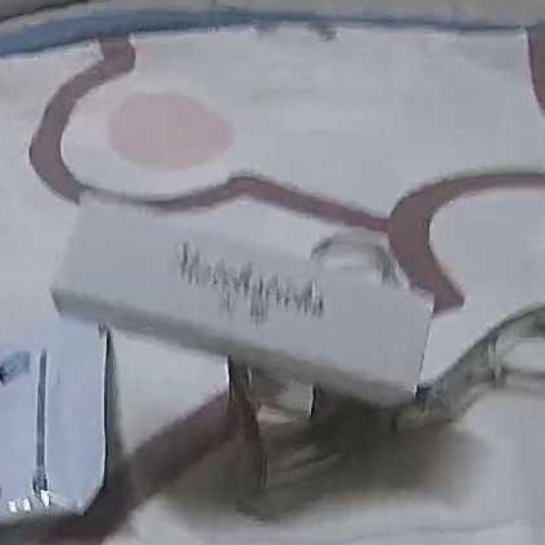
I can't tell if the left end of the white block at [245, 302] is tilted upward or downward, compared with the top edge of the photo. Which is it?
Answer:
up
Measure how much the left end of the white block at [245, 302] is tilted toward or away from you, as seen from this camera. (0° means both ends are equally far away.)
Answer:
3° toward
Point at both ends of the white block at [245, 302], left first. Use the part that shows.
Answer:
[65, 246] and [424, 364]
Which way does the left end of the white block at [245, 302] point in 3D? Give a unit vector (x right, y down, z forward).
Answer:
[-0.94, -0.32, -0.07]
